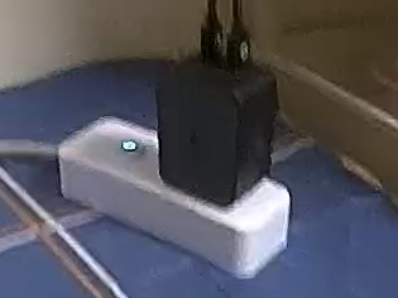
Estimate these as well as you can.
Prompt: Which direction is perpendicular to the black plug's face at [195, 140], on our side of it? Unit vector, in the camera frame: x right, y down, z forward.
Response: (-0.44, 0.43, -0.79)

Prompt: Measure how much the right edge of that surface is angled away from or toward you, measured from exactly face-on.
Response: toward by 29 deg

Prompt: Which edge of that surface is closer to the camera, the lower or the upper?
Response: upper

